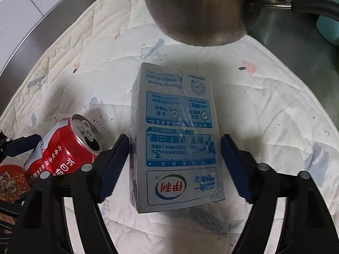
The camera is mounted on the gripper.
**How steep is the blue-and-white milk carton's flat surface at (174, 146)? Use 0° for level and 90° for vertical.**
34°

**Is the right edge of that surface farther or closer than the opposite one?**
Farther

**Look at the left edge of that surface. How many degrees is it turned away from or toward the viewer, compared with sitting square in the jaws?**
21° toward

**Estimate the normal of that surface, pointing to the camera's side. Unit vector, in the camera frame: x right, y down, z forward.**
x=0.34, y=-0.21, z=-0.92

